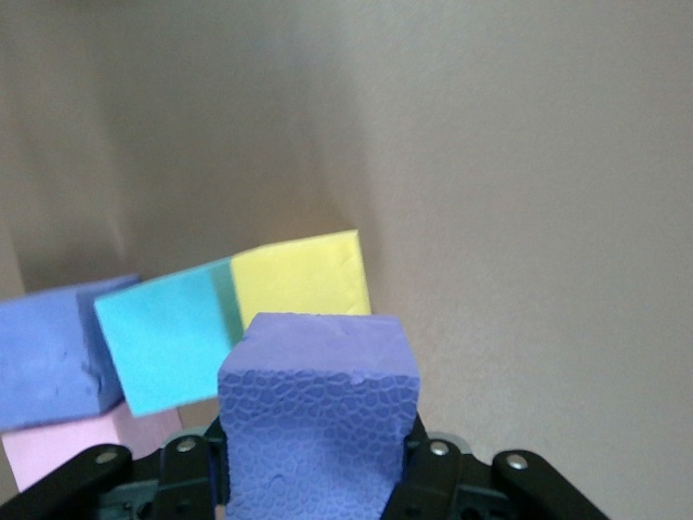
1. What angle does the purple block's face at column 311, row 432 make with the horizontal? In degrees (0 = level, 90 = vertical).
4°
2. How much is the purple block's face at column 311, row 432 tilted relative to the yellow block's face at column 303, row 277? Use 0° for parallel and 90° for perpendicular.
6°
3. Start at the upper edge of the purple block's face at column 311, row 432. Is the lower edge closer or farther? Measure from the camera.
farther
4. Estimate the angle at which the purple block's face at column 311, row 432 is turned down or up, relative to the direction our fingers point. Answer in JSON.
{"direction": "down", "degrees": 4}
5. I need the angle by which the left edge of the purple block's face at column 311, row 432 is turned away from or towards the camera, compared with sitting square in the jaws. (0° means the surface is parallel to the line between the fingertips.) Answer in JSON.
{"direction": "towards", "degrees": 1}
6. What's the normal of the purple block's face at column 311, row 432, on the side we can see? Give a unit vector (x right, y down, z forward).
[0.01, 0.15, -0.99]
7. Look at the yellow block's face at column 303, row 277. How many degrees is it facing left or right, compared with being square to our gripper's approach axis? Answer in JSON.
{"direction": "left", "degrees": 2}
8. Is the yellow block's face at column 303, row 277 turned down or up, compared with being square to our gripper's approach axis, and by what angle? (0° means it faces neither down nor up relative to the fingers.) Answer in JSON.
{"direction": "up", "degrees": 1}
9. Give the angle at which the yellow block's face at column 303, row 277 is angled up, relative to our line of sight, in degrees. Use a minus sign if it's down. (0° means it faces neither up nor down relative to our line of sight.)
-6
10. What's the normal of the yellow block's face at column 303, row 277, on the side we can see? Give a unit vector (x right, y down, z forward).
[-0.04, 0.06, -1.00]
